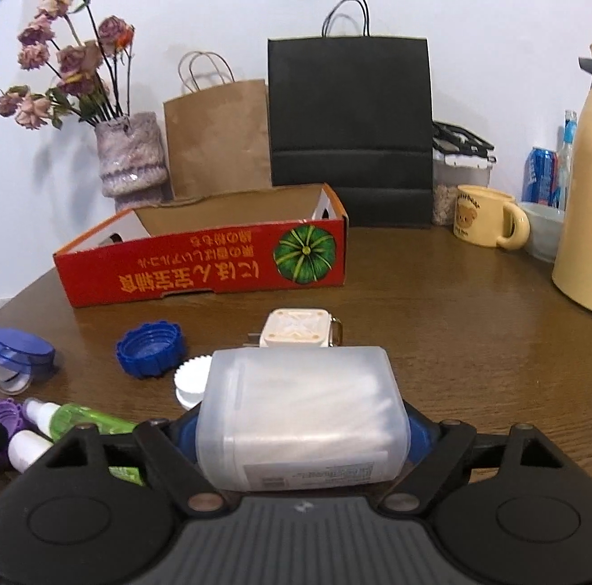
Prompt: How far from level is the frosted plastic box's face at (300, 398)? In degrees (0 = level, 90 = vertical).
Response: 9°

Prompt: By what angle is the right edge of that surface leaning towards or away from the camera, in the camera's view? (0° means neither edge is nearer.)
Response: away from the camera by 2°

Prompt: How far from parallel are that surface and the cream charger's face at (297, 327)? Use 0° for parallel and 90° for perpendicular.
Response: 8°

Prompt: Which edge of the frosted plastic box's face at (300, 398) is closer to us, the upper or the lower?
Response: the lower edge

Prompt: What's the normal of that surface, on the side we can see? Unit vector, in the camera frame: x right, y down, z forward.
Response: x=0.03, y=-0.84, z=-0.55

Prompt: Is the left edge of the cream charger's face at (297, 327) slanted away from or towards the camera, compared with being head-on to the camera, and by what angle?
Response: away from the camera by 7°

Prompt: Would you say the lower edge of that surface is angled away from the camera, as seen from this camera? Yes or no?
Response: no

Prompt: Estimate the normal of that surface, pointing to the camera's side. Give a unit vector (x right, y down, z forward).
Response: x=-0.07, y=-0.88, z=-0.47

